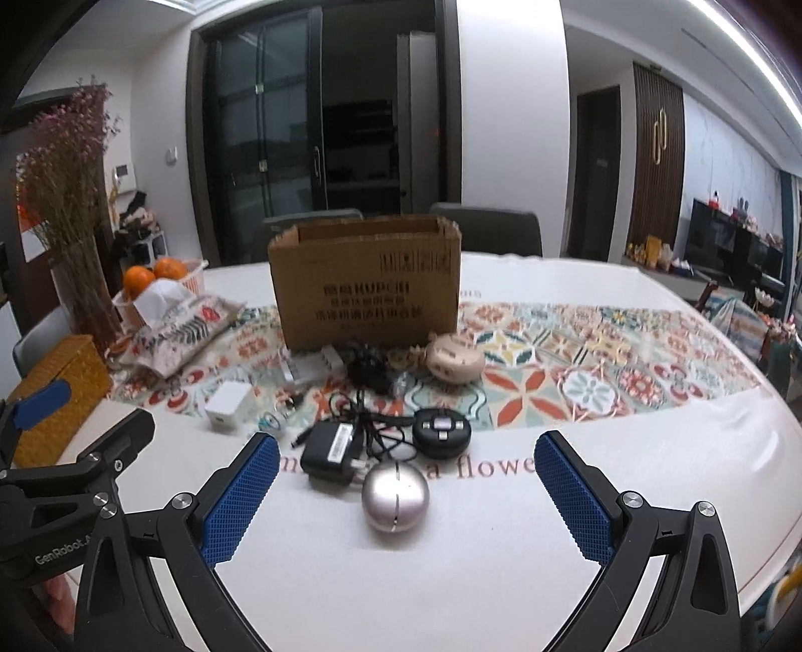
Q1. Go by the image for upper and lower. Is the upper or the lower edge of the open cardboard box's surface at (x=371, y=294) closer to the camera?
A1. The upper edge.

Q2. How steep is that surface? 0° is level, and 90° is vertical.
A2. 90 degrees.

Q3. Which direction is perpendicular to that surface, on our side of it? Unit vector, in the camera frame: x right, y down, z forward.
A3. (0.02, 0.50, -0.86)

